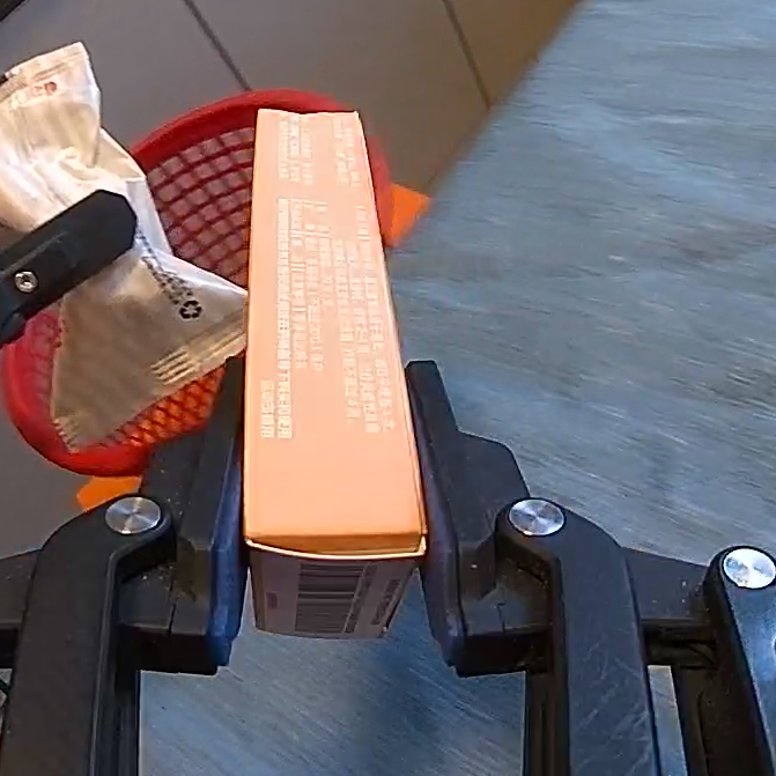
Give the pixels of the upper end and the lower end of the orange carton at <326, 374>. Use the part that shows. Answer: <309, 108> and <343, 638>
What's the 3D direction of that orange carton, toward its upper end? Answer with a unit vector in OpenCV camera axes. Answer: x=-0.11, y=-0.79, z=0.60
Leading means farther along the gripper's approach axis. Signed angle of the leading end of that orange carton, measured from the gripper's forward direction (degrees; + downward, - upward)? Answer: -22
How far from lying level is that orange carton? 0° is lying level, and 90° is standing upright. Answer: 6 degrees
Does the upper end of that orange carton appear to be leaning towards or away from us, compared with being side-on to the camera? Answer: Away from us
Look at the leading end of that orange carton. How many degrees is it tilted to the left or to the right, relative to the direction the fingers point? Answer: To the left by 3 degrees
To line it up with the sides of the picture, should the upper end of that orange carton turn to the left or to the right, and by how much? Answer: Turn it to the right by 4 degrees
